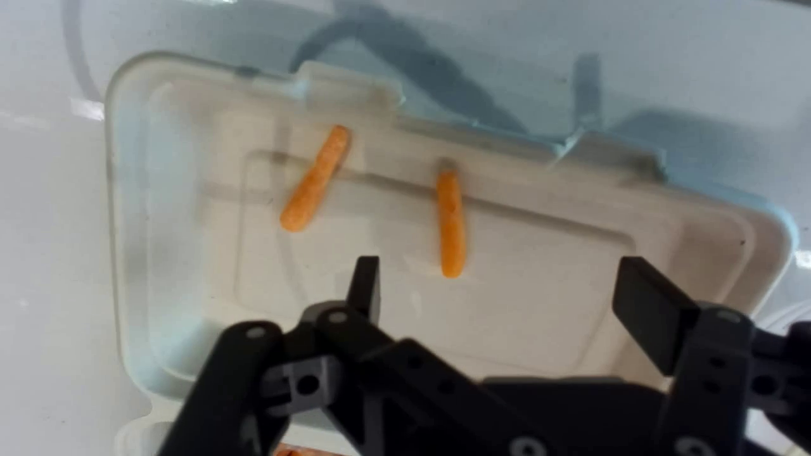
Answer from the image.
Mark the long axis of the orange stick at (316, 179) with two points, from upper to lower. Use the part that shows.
(344, 127) and (288, 230)
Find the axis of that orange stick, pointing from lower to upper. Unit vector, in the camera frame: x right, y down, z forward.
(0.51, -0.81, -0.30)
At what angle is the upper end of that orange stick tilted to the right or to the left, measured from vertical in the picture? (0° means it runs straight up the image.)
28° right
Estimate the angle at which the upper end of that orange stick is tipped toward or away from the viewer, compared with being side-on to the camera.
18° toward
